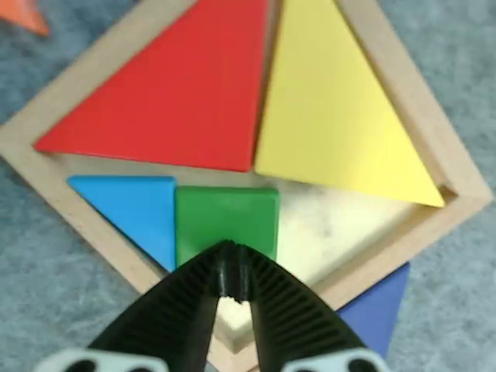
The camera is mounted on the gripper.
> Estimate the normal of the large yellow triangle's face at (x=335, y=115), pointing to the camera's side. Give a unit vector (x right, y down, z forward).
(0.05, 0.23, -0.97)
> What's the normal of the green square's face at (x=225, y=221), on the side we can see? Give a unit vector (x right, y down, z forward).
(0.05, 0.27, -0.96)
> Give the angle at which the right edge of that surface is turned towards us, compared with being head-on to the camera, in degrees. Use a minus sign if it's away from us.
0
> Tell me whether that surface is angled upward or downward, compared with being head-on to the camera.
Downward
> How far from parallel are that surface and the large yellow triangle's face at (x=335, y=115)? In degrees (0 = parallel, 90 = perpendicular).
2°
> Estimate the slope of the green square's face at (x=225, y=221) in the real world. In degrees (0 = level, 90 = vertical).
1°
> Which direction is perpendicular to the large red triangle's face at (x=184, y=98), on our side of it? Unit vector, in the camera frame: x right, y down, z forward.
(0.03, 0.23, -0.97)
